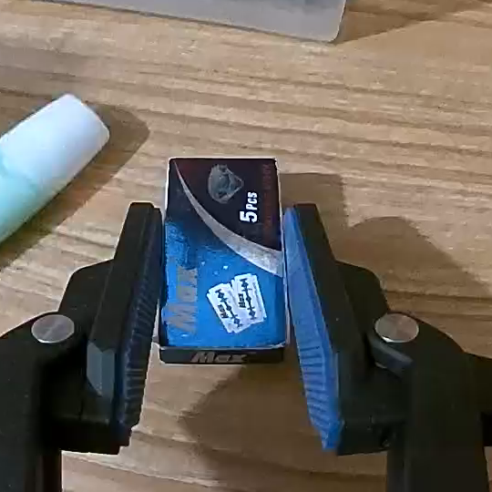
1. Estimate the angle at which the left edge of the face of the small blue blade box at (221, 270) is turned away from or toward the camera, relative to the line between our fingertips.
1 deg away
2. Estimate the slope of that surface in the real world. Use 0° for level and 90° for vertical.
5 deg
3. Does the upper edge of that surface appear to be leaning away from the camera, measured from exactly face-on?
yes
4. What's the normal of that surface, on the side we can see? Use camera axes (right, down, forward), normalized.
[0.03, -0.35, -0.94]
